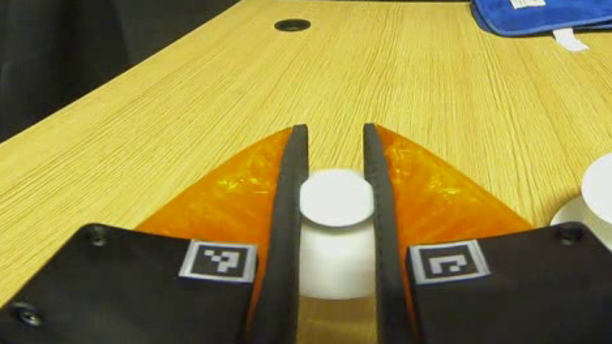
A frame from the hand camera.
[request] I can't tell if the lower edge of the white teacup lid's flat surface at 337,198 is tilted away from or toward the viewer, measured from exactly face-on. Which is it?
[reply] Toward.
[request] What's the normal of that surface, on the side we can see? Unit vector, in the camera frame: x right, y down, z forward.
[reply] [-0.04, -0.69, -0.72]
